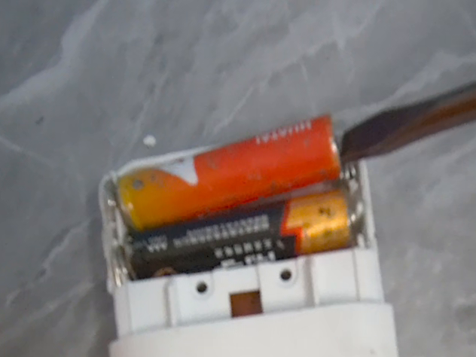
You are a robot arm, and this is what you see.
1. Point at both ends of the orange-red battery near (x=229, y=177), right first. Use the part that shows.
(x=337, y=144) and (x=121, y=209)
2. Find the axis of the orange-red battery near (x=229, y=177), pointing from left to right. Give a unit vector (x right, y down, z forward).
x=0.96, y=-0.27, z=-0.08
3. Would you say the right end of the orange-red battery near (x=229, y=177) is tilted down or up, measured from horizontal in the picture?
Up
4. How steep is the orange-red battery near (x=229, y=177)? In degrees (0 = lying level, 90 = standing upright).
0 deg
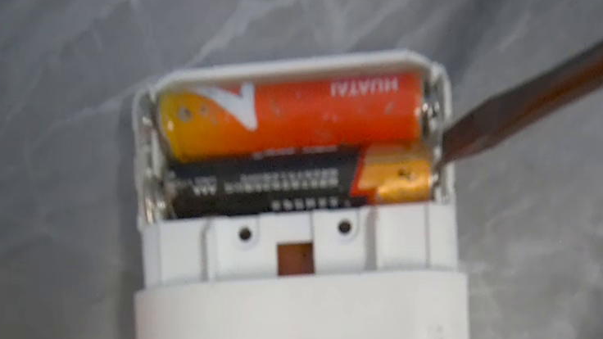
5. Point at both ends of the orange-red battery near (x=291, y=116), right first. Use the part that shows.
(x=423, y=102) and (x=159, y=129)
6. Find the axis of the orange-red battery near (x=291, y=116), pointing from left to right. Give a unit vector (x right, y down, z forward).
x=0.99, y=-0.09, z=-0.09
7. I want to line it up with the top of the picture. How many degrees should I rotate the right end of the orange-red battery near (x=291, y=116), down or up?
Turn it down by 6 deg
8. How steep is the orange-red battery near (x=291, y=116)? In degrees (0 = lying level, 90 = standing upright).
1 deg
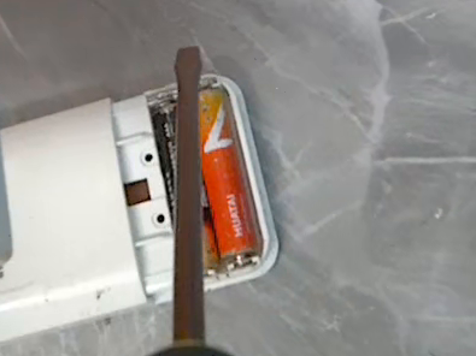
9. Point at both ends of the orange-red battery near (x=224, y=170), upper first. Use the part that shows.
(x=211, y=88) and (x=239, y=255)
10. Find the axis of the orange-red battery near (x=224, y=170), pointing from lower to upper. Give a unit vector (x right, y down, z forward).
x=-0.17, y=-0.94, z=0.29
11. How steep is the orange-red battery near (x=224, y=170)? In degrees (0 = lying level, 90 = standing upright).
1 deg
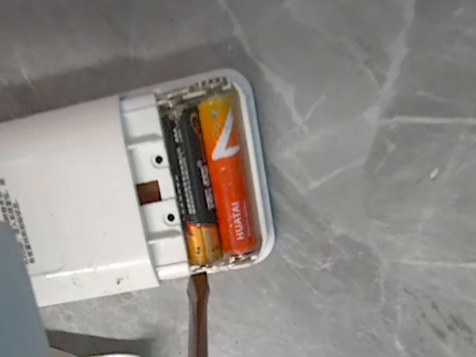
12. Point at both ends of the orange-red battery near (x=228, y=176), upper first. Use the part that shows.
(x=213, y=92) and (x=242, y=255)
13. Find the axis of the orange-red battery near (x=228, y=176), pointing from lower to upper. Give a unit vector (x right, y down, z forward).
x=-0.19, y=-0.98, z=-0.06
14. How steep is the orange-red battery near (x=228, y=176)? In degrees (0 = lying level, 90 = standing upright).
0 deg
